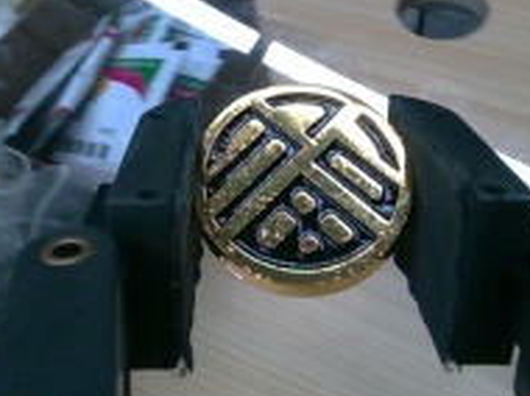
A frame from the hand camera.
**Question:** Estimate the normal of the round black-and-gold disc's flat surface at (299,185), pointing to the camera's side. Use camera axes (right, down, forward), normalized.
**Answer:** x=-0.08, y=-0.29, z=-0.95

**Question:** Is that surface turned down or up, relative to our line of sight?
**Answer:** Up

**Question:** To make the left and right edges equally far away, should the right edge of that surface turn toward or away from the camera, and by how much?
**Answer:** Turn it 1° away from the camera

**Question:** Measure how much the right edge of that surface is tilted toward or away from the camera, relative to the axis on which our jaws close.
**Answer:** 7° toward the camera

